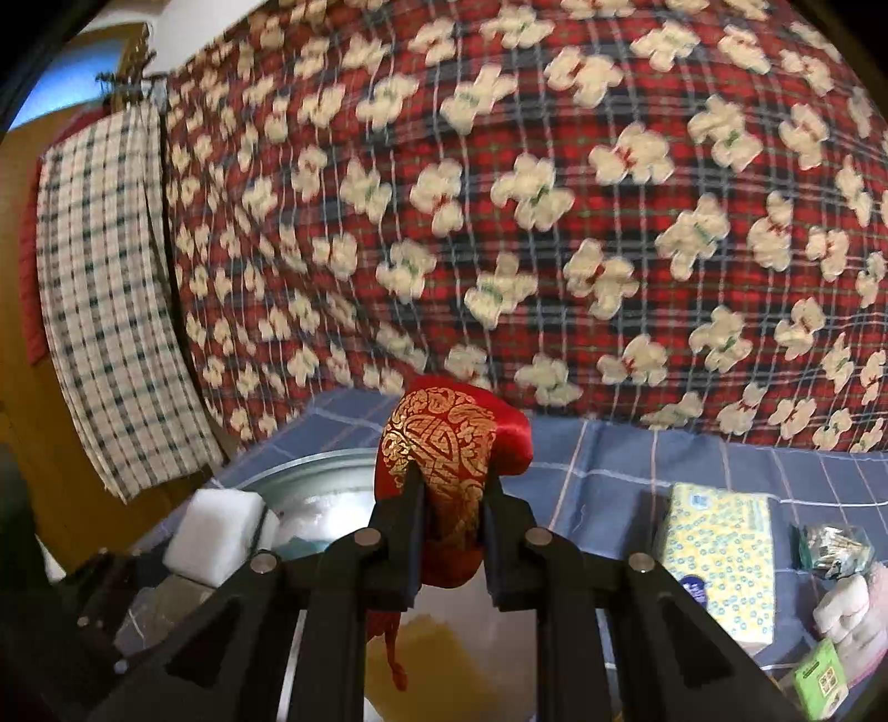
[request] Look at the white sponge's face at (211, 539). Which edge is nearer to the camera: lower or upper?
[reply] Lower
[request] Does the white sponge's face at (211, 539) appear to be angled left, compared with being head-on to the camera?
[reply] Yes
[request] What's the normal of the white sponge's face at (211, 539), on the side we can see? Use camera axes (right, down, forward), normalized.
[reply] (-0.17, -0.83, -0.54)
